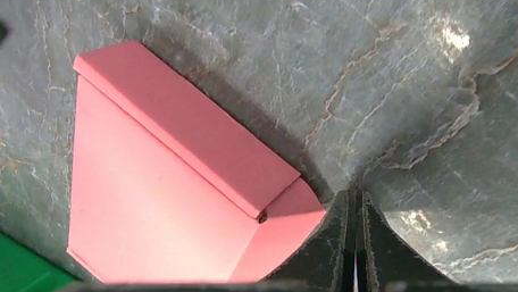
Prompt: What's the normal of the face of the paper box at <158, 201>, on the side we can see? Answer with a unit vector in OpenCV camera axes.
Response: [-0.62, 0.44, -0.65]

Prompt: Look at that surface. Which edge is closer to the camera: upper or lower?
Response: Upper

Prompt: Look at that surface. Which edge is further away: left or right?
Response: Left

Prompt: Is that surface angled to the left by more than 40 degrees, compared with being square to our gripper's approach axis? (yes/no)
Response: No

